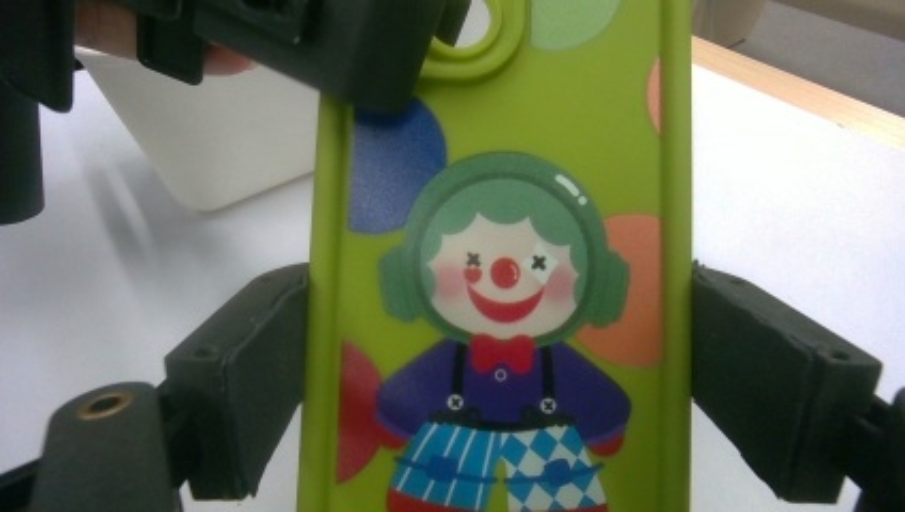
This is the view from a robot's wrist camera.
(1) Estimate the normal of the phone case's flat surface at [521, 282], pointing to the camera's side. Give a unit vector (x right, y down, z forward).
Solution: [-0.01, -0.04, -1.00]
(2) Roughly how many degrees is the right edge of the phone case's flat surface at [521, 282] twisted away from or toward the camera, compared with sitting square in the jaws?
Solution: 1 degree toward the camera
